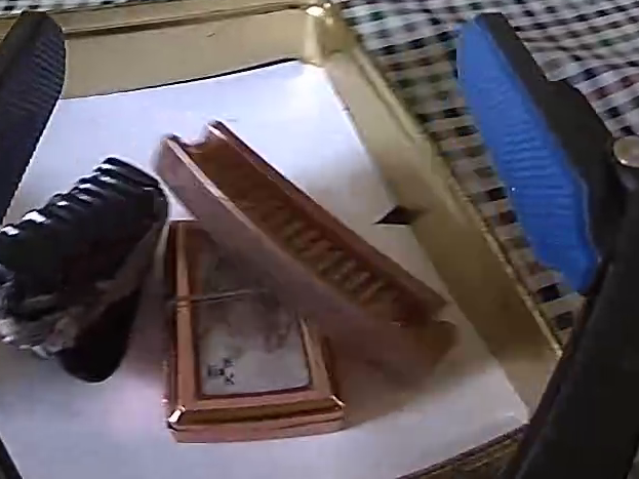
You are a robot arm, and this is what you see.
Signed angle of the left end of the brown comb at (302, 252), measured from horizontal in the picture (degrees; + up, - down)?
39

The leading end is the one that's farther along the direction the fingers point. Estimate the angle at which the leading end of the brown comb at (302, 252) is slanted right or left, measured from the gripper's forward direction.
left by 45°

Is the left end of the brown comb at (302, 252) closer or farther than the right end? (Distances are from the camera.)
farther

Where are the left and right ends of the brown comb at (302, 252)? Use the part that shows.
(171, 134) and (442, 356)

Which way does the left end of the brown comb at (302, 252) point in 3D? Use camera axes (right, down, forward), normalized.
(-0.73, -0.64, 0.22)

